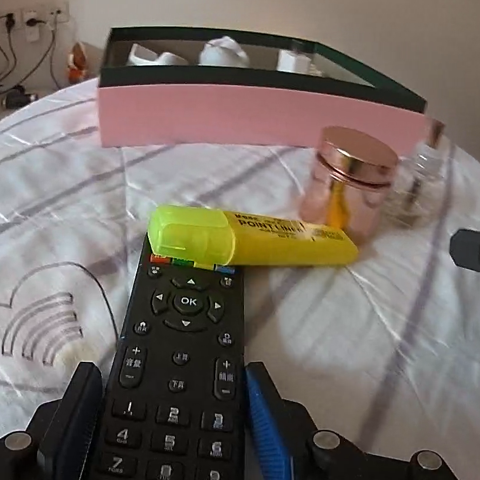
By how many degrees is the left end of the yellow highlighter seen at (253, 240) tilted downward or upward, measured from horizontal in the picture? upward by 5 deg
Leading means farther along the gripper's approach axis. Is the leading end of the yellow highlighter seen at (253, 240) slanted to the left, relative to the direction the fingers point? nope
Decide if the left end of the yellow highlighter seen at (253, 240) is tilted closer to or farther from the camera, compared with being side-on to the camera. closer to the camera
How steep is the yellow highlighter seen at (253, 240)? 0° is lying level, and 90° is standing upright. 15 deg
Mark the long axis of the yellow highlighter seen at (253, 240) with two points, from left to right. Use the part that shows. (147, 232) and (358, 251)
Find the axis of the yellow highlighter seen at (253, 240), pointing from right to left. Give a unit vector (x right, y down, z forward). (-0.84, -0.07, -0.53)
